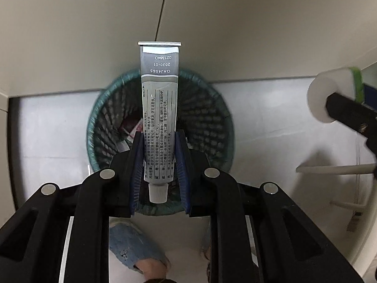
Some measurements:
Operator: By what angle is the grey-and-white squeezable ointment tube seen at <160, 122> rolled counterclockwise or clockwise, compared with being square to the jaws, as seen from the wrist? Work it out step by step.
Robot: Ends: upper <159, 41>; lower <161, 203>
Axis, lower to upper (right, down, forward): (0.00, -0.97, -0.23)
Fingers: (-0.15, -0.50, 0.85)
Result: Counterclockwise by 1°
